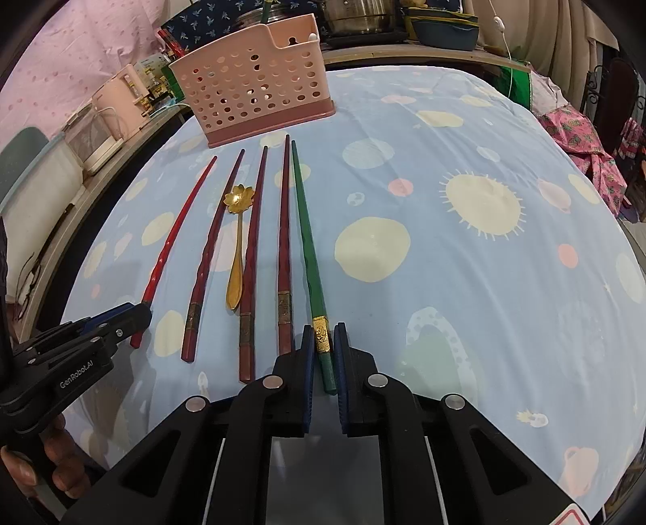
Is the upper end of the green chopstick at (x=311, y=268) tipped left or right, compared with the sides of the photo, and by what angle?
left by 9 degrees
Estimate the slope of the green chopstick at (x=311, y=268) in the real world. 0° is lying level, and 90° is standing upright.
1 degree
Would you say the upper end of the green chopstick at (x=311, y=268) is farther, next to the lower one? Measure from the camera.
yep
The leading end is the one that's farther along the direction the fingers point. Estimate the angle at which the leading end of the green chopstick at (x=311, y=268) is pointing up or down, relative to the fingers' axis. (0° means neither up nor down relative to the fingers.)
up by 40 degrees
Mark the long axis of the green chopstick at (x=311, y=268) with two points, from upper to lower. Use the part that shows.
(x=293, y=141) and (x=331, y=395)
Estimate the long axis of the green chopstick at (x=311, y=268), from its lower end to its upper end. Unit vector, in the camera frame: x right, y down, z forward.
x=-0.15, y=-0.79, z=0.60
